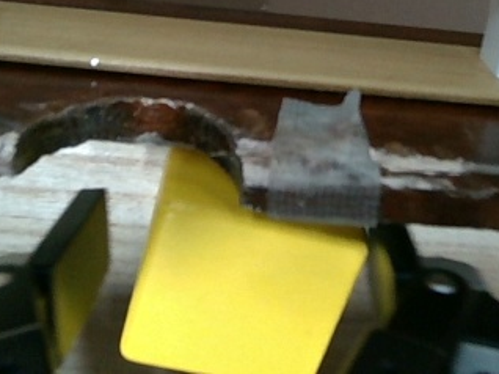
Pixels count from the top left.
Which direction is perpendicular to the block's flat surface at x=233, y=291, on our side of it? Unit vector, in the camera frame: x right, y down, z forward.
x=-0.05, y=0.60, z=-0.80
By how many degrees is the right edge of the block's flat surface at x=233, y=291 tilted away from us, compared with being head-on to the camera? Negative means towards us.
-5
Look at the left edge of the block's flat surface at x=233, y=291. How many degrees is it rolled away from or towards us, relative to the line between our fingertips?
1 deg away
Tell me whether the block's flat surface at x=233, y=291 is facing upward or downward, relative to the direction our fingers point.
down
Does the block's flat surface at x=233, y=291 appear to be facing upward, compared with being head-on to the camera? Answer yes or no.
no
